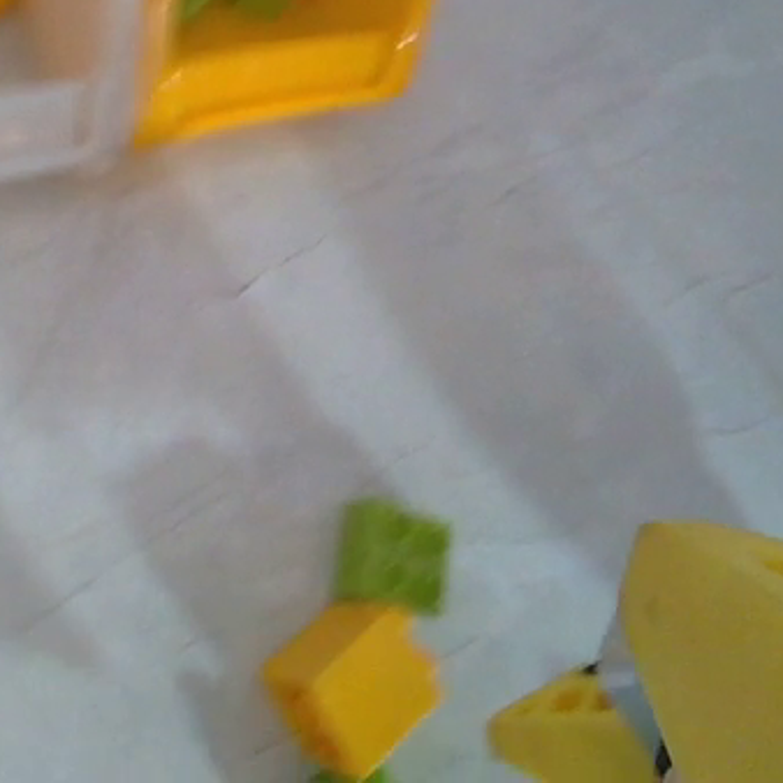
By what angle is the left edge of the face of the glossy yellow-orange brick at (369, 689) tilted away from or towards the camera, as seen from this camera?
35° towards the camera

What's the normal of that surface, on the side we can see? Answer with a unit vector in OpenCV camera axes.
x=0.59, y=-0.15, z=-0.79

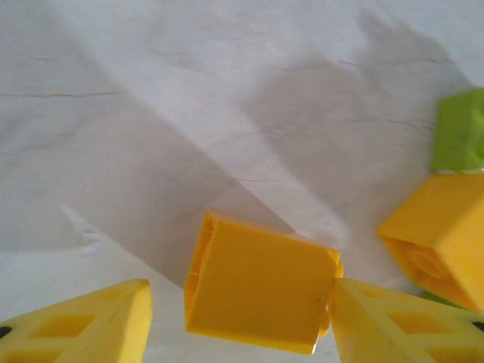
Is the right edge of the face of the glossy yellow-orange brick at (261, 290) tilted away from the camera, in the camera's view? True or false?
True

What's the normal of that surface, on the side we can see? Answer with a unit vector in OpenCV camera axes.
x=0.16, y=-0.07, z=-0.99

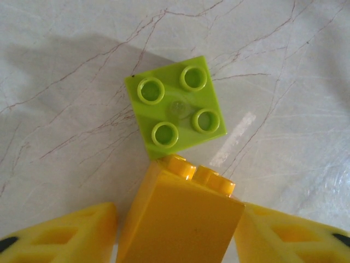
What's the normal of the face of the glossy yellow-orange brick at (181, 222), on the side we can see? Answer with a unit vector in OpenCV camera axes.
x=0.18, y=0.04, z=-0.98

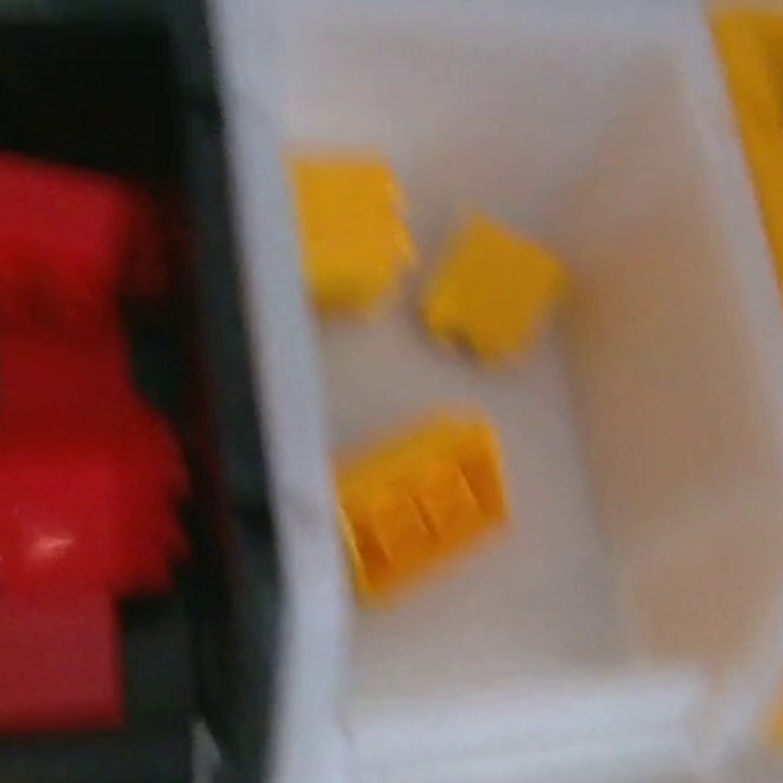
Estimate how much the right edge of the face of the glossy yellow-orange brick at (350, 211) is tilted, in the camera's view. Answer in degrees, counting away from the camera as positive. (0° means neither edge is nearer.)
19

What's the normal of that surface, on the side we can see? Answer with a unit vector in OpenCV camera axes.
x=0.32, y=-0.36, z=-0.88

